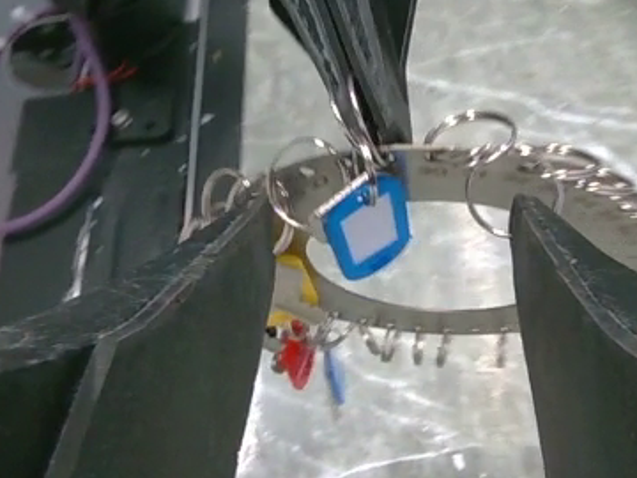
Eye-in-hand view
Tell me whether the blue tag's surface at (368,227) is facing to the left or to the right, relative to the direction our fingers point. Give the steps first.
Normal (right, down, forward): [0.24, 0.45, -0.86]
Fingers: [0.09, -0.86, 0.50]
Result: to the right

